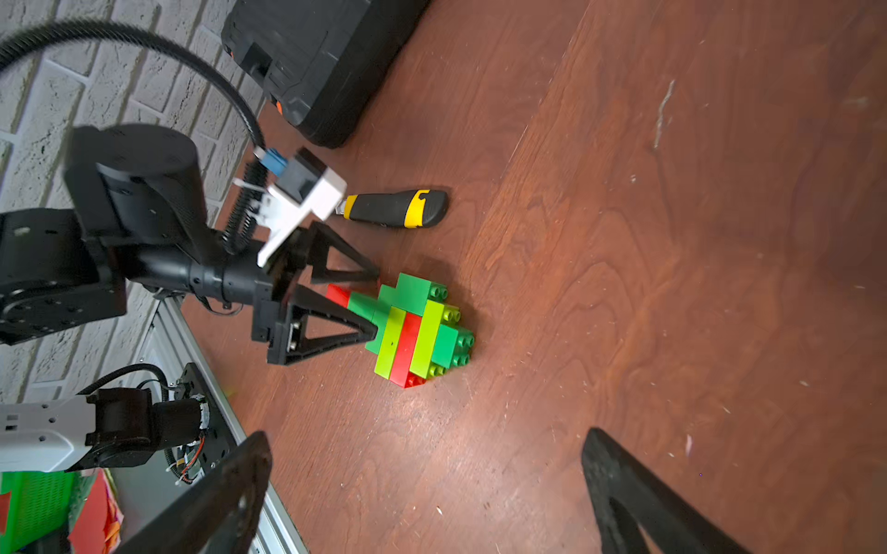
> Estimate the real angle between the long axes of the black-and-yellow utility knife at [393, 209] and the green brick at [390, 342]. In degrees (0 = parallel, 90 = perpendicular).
85°.
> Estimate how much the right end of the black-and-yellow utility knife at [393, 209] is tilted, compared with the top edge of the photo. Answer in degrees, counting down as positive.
2
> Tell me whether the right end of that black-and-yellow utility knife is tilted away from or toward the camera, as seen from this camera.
Toward.
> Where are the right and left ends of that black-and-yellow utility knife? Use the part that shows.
[447, 211] and [335, 207]
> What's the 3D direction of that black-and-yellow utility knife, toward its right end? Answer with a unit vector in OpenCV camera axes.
x=0.87, y=0.13, z=-0.47
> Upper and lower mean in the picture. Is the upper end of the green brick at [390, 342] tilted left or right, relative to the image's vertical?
Right.
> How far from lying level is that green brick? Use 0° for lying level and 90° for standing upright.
1°.
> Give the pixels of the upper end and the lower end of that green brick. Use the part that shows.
[399, 308] and [381, 377]
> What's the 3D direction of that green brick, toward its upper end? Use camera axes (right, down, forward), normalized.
x=0.26, y=-0.96, z=0.05
